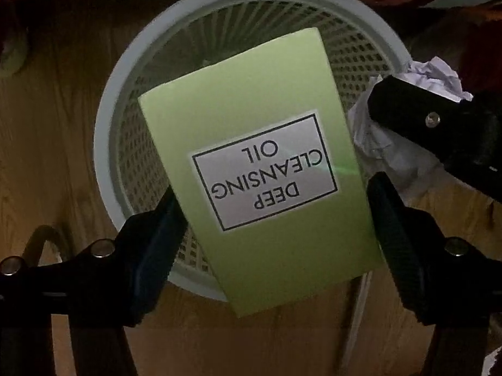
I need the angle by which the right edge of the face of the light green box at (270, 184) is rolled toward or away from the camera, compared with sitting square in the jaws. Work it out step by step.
Normal (right, down, forward): (0.11, 0.32, -0.94)
Line between the fingertips: (1.00, 0.01, -0.07)
Result: Away by 10 degrees
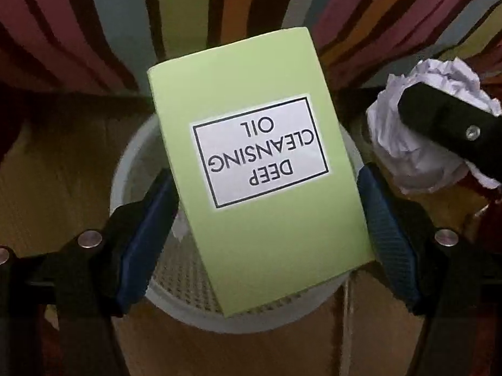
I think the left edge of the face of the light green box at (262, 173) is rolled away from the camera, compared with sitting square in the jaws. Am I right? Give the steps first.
Normal (right, down, forward): (0.17, 0.03, -0.98)
Line between the fingertips: (1.00, 0.01, -0.03)
Result: No
